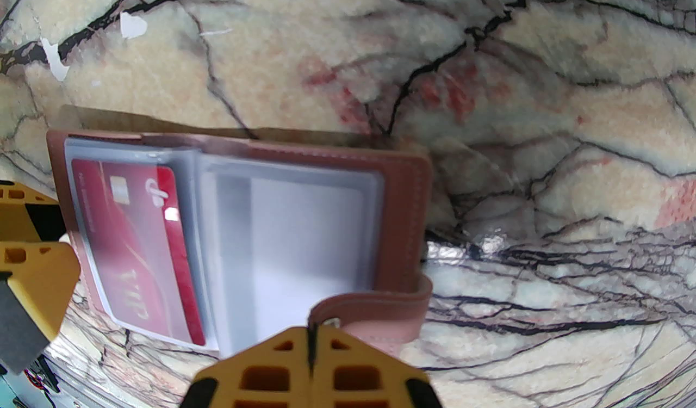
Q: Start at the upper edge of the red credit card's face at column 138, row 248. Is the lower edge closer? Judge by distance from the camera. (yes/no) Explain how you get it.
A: Normal (right, down, forward): (-0.11, 0.40, -0.91)
Result: no
